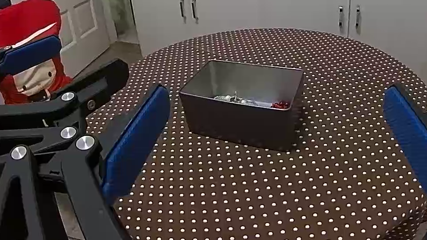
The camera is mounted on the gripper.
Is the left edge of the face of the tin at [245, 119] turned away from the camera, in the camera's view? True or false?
True
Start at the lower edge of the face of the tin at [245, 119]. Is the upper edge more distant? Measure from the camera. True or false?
False
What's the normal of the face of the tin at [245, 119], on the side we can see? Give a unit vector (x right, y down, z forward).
(-0.43, 0.61, -0.67)
